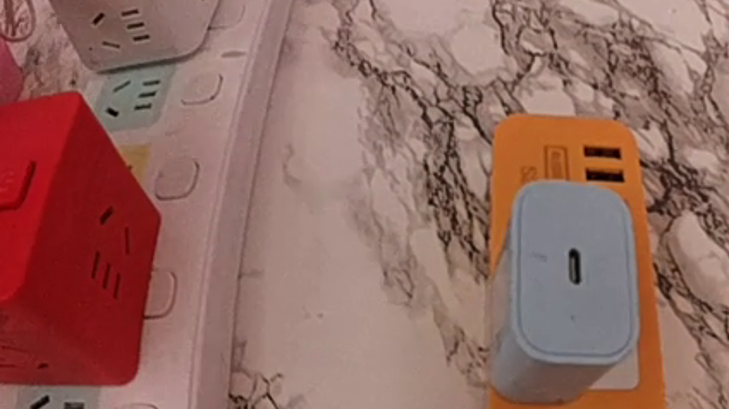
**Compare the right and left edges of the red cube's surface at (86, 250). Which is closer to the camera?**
left

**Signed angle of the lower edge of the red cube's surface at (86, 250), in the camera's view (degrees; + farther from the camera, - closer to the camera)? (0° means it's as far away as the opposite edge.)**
-4

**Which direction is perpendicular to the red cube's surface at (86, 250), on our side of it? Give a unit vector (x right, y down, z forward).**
x=0.99, y=-0.03, z=-0.11

